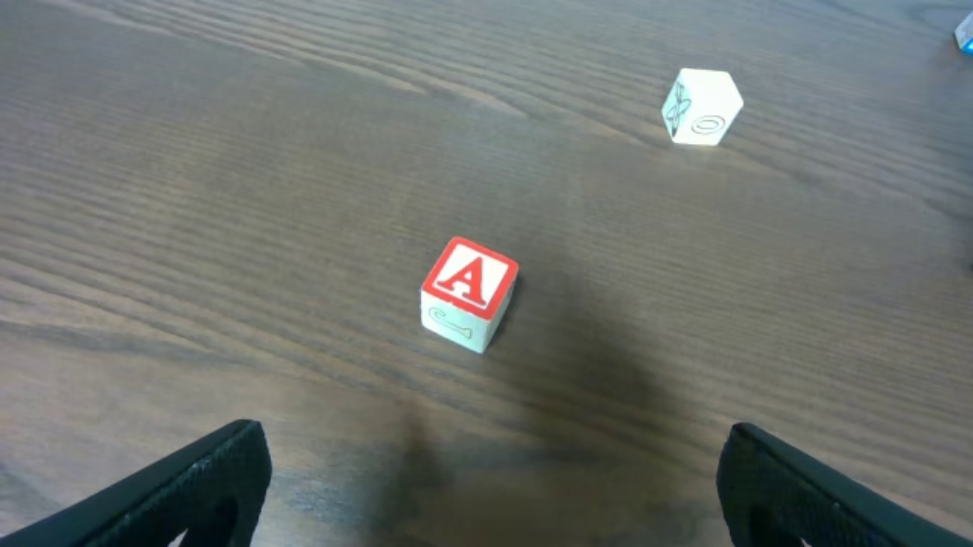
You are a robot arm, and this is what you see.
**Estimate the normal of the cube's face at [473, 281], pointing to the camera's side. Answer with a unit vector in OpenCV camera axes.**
[0.09, -0.53, -0.84]

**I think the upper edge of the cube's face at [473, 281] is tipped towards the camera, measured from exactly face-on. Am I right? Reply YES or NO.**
NO

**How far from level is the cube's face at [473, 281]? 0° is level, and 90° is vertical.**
1°.

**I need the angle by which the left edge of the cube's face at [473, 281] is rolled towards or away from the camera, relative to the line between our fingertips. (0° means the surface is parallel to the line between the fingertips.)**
Towards the camera by 5°.

